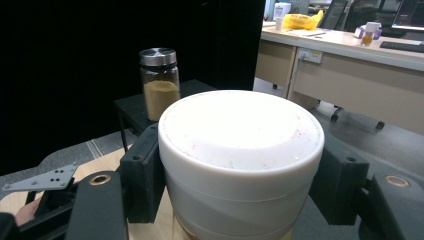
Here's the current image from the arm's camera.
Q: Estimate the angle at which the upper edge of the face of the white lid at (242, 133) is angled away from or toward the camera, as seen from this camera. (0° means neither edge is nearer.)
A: away by 54°
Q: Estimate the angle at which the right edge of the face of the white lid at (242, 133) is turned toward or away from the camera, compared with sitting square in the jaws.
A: 0°
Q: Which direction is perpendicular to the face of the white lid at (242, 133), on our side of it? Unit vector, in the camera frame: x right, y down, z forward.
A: [0.02, -0.84, -0.54]
